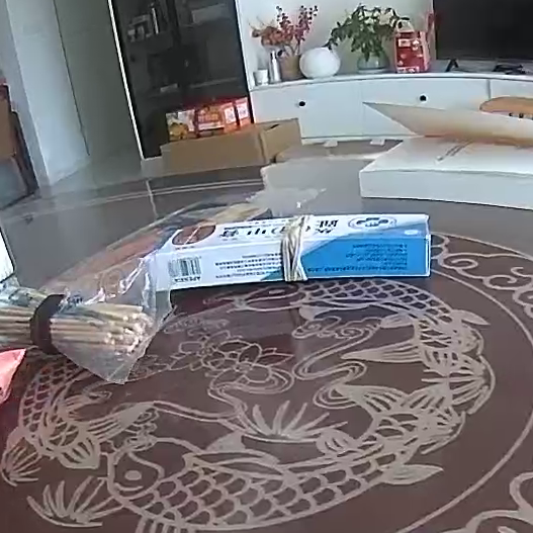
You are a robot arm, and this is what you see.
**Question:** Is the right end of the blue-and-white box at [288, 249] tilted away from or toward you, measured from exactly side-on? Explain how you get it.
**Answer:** Ends: right [429, 247]; left [149, 262]
Axis, left to right (right, down, forward): x=0.97, y=-0.04, z=-0.22
Result: toward

